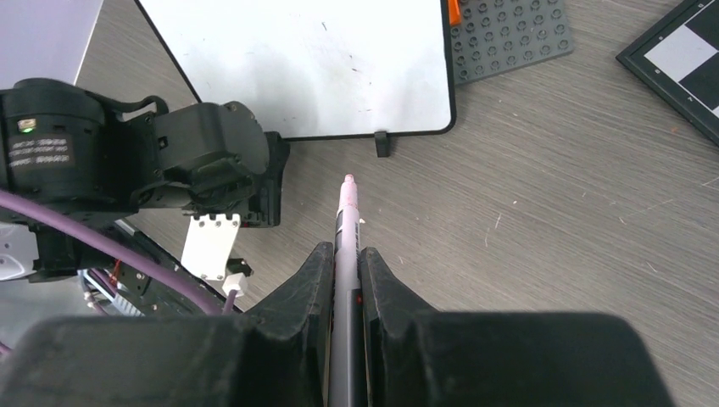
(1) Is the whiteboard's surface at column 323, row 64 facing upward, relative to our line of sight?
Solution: no
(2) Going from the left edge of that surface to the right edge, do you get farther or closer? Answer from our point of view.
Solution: closer
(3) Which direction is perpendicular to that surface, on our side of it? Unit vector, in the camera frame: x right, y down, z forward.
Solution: x=-0.25, y=0.75, z=-0.62
